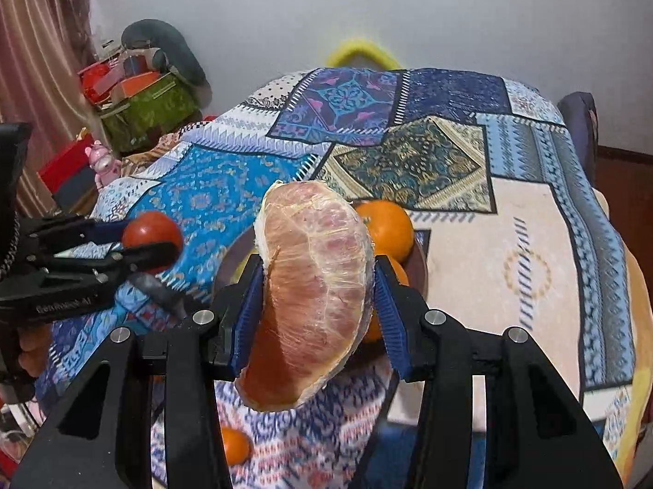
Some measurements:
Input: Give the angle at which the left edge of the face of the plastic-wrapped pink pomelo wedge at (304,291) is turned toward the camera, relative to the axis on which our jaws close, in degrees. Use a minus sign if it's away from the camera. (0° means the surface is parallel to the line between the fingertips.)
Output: -6
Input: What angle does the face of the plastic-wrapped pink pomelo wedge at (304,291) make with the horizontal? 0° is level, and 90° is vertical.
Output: 31°
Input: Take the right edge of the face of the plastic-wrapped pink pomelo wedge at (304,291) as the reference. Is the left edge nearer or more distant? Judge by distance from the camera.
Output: more distant
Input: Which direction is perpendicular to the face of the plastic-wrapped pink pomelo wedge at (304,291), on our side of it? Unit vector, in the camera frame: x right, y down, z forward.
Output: x=-0.07, y=-0.16, z=-0.98
